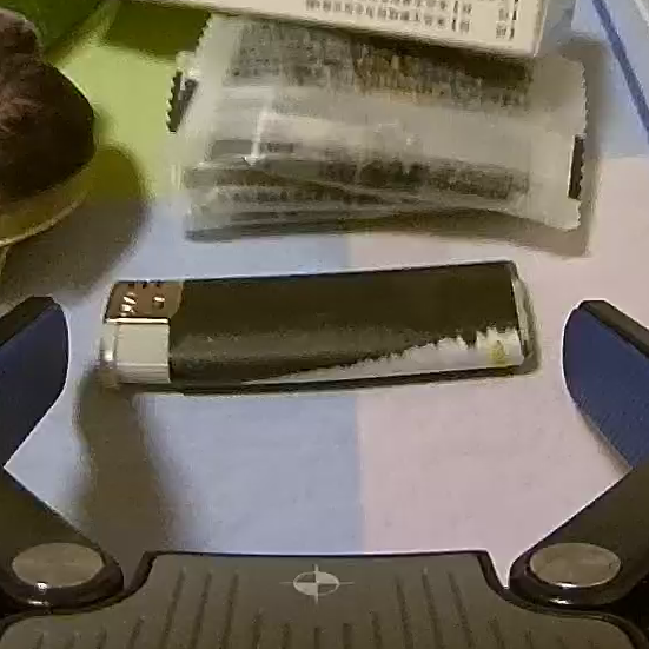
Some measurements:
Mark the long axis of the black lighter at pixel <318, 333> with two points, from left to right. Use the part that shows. <99, 335> and <537, 322>
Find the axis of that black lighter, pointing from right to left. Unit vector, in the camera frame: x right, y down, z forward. x=-1.00, y=0.03, z=0.05
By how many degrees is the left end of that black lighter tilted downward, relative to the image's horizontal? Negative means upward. 2
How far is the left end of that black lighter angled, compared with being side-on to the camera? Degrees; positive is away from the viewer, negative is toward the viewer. 4
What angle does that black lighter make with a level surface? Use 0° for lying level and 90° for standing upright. 0 degrees.
